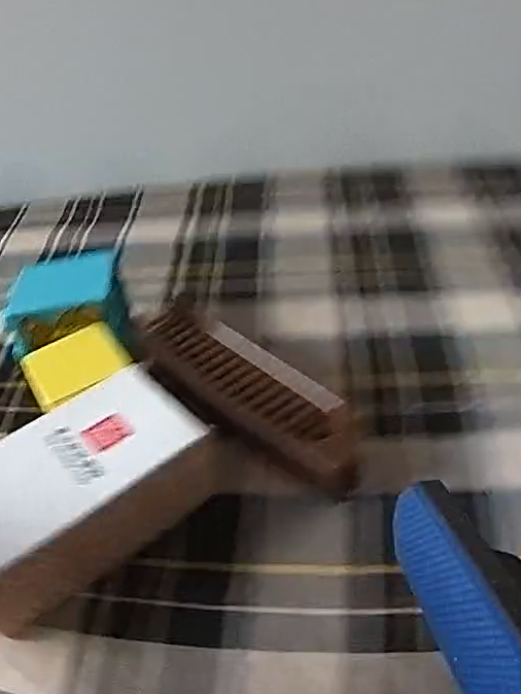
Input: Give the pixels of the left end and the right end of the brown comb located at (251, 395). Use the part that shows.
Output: (139, 313) and (364, 475)
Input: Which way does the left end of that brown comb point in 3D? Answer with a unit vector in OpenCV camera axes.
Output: x=-0.70, y=-0.45, z=0.56
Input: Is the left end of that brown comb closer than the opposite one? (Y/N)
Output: N
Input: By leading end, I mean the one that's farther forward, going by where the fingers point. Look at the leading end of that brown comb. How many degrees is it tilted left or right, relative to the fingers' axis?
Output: left by 39 degrees
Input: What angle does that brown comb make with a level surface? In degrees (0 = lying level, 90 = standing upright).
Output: 3 degrees
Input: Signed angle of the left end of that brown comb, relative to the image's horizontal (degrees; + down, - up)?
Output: -36
